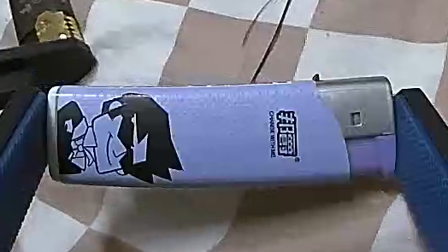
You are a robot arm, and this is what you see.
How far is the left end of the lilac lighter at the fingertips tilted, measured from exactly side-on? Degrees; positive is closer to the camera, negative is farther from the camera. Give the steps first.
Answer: Ends: left x=46, y=135; right x=397, y=128
Axis, right to left (right, down, forward): x=-1.00, y=0.02, z=0.04
Result: -3
